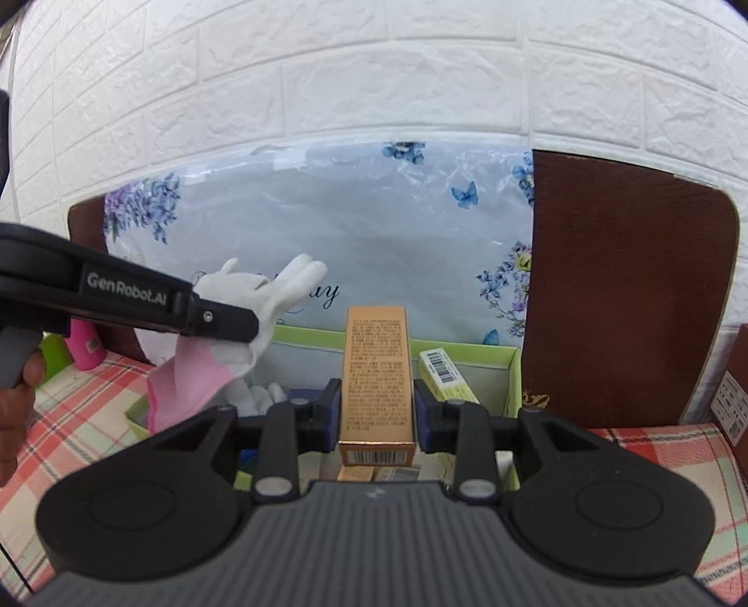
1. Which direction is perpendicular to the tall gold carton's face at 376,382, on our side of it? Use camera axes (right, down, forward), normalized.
[-0.01, -0.75, -0.66]
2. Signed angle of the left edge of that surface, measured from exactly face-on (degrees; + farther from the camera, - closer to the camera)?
0
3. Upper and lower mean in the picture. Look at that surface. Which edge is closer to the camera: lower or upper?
lower
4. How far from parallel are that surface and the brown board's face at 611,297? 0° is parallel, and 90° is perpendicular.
74°
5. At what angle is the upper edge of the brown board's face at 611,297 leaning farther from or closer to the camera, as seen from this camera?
closer by 24°
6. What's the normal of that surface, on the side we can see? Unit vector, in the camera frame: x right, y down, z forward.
[-0.27, 0.40, -0.88]
